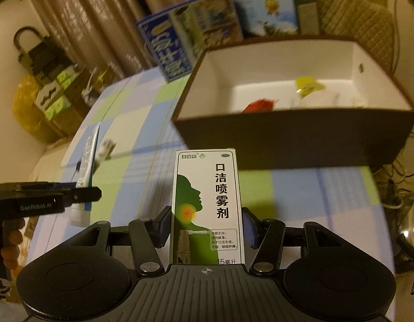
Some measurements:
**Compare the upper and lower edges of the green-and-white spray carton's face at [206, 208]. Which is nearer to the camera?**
The lower edge.

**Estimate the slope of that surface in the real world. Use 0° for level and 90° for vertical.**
17°.

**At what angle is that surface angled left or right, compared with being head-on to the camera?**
Left by 2°.

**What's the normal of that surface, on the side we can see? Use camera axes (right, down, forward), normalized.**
(-0.03, -0.54, -0.84)

